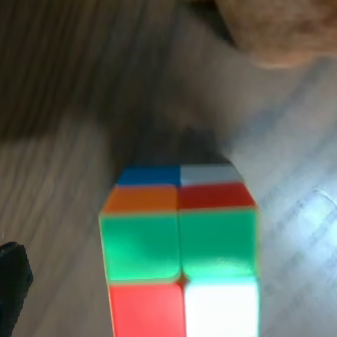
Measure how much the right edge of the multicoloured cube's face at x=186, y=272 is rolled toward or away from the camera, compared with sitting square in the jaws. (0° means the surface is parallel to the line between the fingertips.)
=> 1 degree toward the camera.
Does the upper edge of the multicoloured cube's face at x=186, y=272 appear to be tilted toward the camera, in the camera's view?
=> Yep.
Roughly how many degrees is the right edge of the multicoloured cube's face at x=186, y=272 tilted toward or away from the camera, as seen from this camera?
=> 0 degrees.
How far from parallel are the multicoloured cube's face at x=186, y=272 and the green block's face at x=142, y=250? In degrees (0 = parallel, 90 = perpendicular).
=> 1 degree.
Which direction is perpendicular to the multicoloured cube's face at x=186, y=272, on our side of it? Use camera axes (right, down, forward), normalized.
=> x=-0.06, y=0.26, z=-0.96
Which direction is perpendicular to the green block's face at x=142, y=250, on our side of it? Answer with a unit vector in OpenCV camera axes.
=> x=-0.04, y=0.25, z=-0.97
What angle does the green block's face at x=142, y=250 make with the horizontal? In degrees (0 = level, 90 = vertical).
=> 2 degrees.
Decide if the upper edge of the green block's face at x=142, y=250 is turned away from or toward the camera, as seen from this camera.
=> Toward the camera.
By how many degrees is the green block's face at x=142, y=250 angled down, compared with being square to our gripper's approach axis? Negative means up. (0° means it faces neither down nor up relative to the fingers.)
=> -12
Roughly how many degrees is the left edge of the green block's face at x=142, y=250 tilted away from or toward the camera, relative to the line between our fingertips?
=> 0 degrees.
